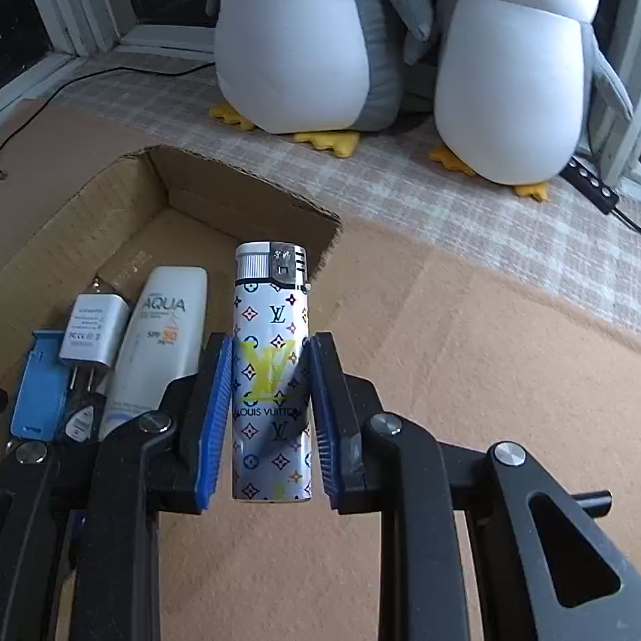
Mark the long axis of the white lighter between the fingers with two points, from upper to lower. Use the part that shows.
(x=271, y=241) and (x=271, y=503)
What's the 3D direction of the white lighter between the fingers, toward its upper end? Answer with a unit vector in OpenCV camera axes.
[-0.03, -0.99, 0.12]
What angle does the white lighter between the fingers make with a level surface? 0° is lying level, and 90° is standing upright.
21°
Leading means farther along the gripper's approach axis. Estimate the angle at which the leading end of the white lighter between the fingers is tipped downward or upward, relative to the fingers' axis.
up by 57°
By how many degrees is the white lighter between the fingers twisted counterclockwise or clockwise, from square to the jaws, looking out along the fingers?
0°
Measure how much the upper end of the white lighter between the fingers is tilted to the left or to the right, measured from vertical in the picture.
0°
